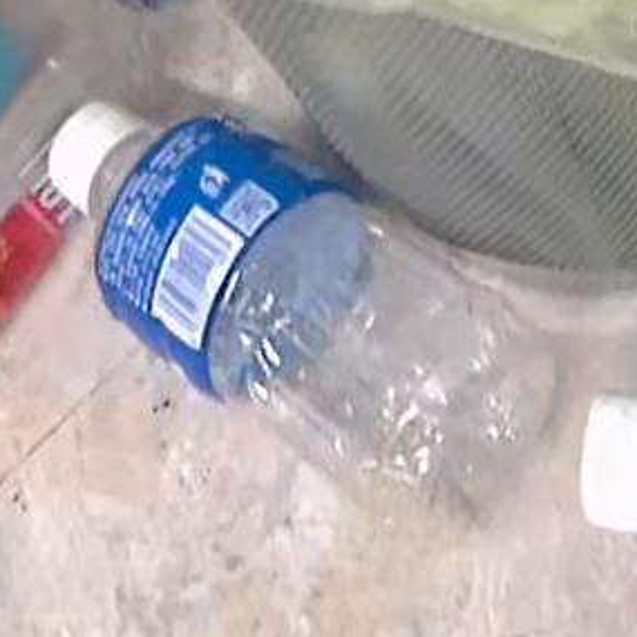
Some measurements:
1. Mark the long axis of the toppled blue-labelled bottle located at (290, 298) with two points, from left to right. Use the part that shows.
(58, 134) and (525, 465)
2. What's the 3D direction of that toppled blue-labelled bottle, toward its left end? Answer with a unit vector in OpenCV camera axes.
x=-0.75, y=-0.49, z=0.45
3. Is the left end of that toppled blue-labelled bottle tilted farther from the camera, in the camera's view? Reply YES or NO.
YES
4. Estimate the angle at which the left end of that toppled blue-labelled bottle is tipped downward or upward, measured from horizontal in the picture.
35 deg upward
